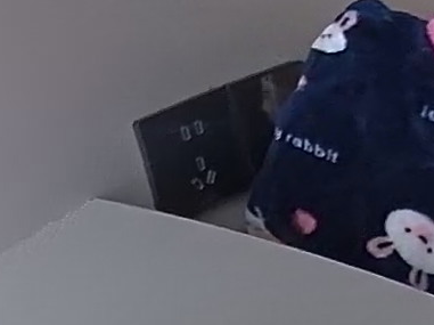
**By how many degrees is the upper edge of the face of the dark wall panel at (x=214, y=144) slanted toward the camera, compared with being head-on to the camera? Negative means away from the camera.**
6

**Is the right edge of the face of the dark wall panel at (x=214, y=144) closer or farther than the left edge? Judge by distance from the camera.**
Farther

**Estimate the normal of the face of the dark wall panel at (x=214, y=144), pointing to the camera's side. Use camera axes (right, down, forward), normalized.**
(0.66, 0.10, -0.74)

